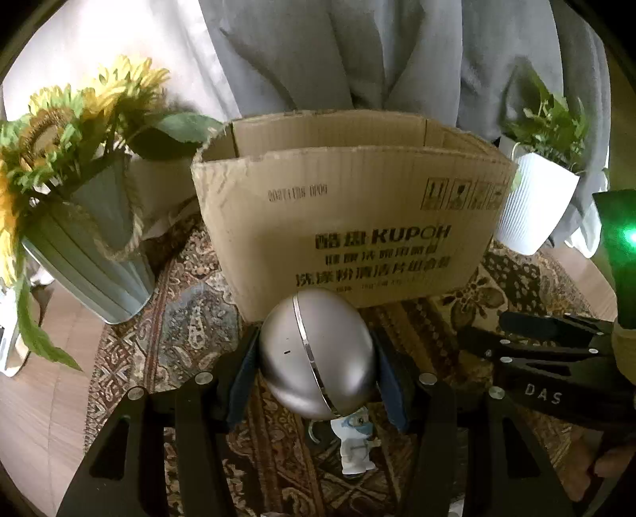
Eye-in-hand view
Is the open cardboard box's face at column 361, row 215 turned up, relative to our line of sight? No
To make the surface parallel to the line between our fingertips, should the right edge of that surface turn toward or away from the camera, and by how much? Turn it 8 degrees toward the camera
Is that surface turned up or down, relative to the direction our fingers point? Down
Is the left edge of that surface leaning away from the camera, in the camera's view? No
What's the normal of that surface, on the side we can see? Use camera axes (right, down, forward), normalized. (0.15, 0.68, -0.71)
